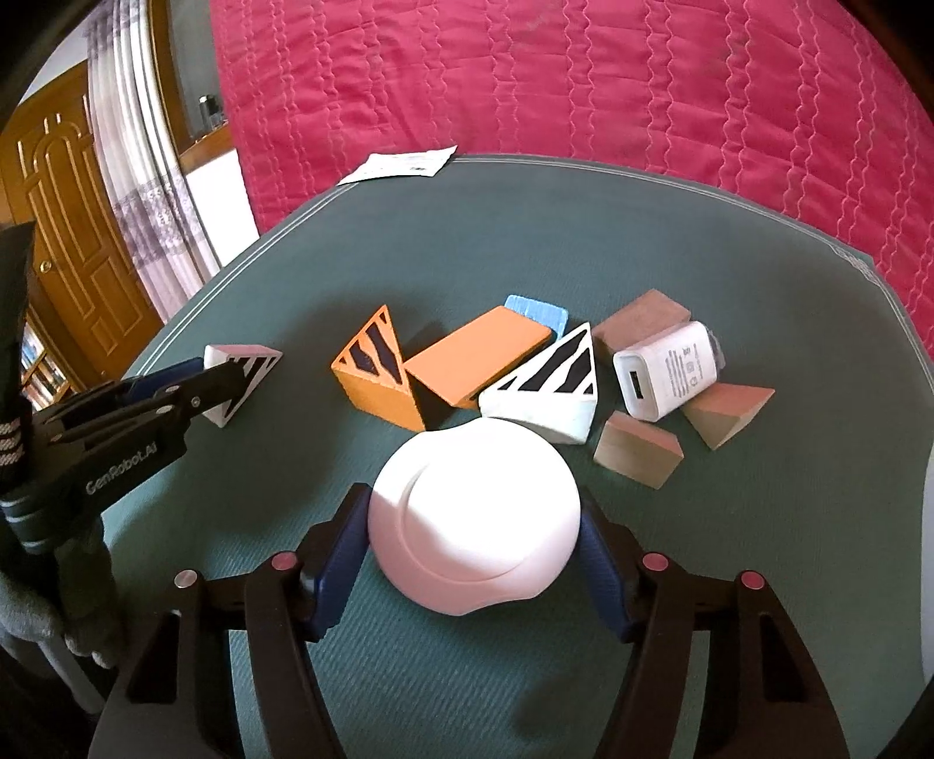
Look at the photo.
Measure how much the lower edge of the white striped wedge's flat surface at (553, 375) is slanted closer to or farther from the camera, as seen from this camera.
41° closer

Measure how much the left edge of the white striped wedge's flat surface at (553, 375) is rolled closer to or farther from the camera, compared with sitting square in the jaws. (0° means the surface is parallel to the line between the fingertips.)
7° farther

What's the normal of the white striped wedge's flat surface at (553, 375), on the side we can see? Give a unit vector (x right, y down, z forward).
[-0.12, -0.65, -0.75]

